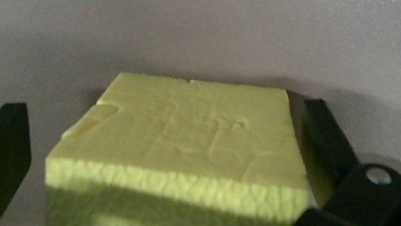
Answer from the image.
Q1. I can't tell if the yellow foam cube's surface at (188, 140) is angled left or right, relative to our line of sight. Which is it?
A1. right

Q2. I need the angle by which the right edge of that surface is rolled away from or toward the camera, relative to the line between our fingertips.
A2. 5° away from the camera

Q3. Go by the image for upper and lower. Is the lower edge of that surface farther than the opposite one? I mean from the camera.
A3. nope

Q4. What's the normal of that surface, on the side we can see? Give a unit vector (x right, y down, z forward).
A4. x=0.08, y=-0.92, z=-0.39

